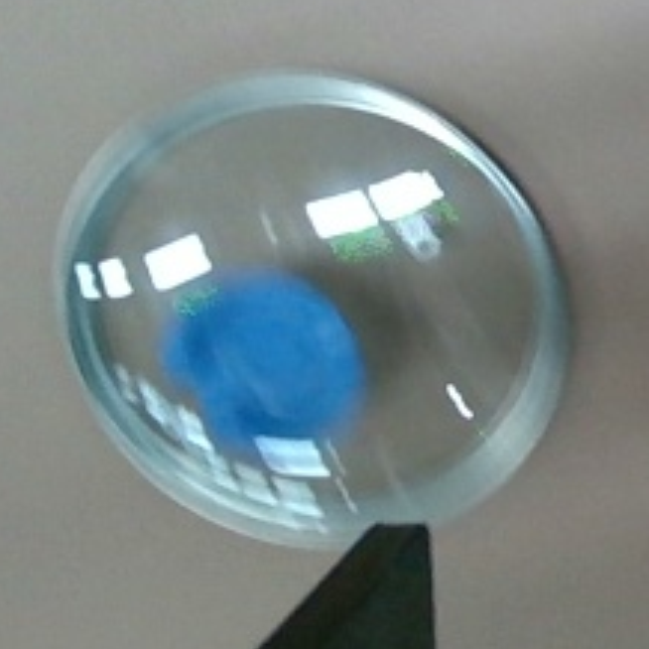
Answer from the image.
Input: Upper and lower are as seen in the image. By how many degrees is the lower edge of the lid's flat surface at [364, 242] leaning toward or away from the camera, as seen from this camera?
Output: Away by 19 degrees.
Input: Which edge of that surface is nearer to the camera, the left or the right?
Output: Right.
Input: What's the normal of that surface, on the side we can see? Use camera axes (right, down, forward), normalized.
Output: (-0.32, 0.37, -0.87)
